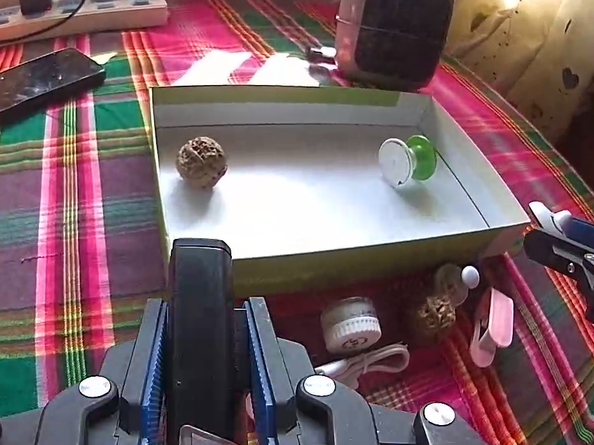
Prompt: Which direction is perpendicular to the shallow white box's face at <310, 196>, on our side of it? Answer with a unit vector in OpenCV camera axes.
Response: (0.25, -0.63, -0.73)

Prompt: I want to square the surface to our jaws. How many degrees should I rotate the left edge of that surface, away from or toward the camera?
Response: turn it away from the camera by 4°

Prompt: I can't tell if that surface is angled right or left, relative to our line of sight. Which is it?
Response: right

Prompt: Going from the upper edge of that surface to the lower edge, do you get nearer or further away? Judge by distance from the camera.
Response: nearer

